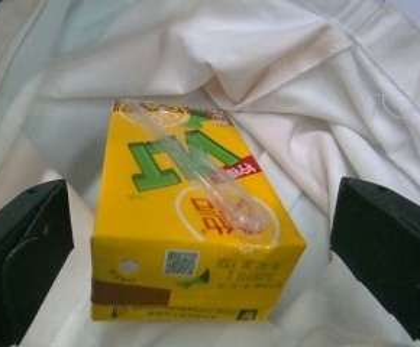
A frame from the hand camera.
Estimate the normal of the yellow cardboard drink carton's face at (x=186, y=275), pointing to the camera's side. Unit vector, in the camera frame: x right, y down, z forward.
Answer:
x=0.16, y=0.47, z=-0.87
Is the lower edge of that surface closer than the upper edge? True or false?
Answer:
False
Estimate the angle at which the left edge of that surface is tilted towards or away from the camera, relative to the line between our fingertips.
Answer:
3 deg towards
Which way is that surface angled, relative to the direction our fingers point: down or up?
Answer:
Down
